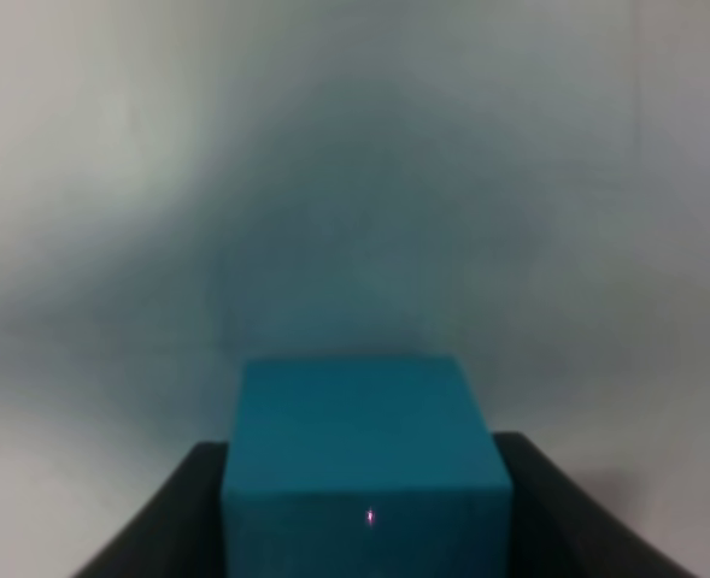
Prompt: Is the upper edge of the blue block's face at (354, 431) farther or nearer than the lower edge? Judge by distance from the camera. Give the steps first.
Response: Normal (right, down, forward): [0.03, -0.92, -0.40]
Result: Farther

